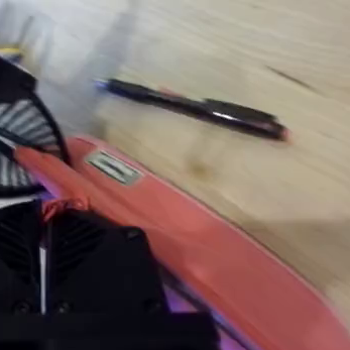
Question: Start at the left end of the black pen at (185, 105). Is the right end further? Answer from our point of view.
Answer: No

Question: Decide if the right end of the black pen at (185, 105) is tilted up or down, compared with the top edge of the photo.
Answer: Down

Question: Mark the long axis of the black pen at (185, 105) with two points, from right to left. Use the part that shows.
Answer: (290, 132) and (94, 81)

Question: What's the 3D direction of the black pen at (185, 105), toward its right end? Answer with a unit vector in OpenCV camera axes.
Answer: [0.93, 0.35, -0.15]

